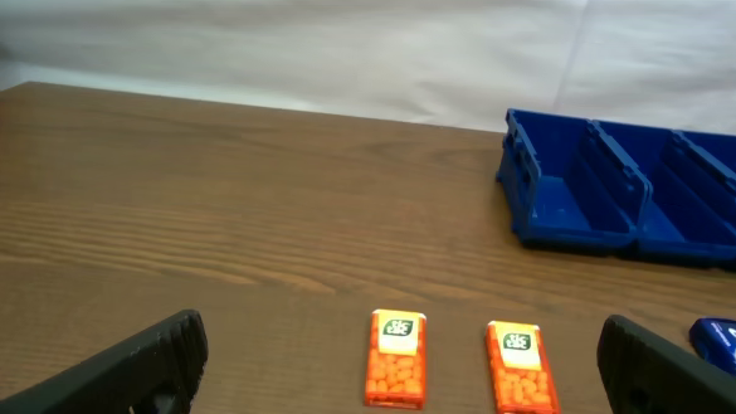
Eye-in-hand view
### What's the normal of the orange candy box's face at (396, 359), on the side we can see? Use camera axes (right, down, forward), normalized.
(-0.01, -0.79, -0.62)

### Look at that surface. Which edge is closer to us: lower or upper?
The lower edge

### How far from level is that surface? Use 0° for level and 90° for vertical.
5°

